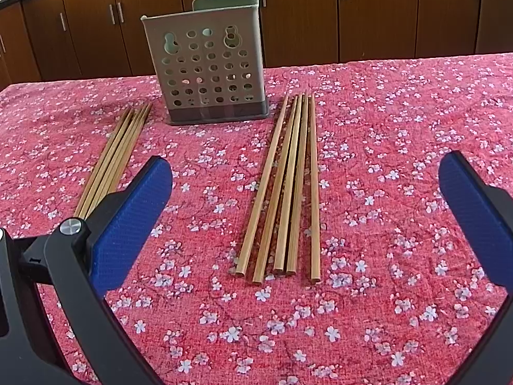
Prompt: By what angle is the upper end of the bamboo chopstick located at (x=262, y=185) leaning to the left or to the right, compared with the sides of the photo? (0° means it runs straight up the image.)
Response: 15° to the right

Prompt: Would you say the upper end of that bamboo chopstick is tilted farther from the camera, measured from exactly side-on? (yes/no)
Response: yes

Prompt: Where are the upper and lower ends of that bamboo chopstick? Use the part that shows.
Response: (x=287, y=94) and (x=239, y=276)

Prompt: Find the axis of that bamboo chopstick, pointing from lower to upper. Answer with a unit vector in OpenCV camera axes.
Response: [0.21, -0.74, 0.64]

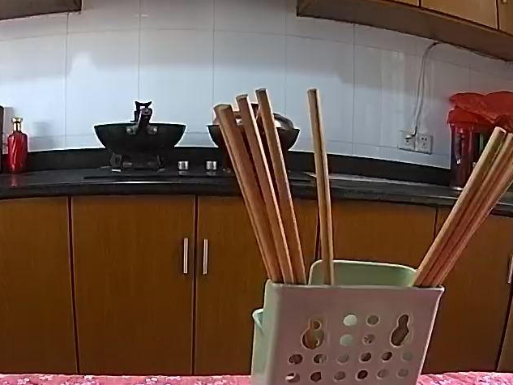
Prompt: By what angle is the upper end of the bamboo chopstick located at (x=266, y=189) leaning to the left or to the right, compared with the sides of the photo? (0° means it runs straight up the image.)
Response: 15° to the left

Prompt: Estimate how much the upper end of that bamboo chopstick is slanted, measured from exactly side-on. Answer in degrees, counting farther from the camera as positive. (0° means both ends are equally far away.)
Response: -26

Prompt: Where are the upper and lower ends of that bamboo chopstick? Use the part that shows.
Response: (x=240, y=94) and (x=290, y=285)

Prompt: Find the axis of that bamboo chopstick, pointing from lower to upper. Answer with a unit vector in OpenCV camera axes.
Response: [-0.23, -0.87, -0.43]

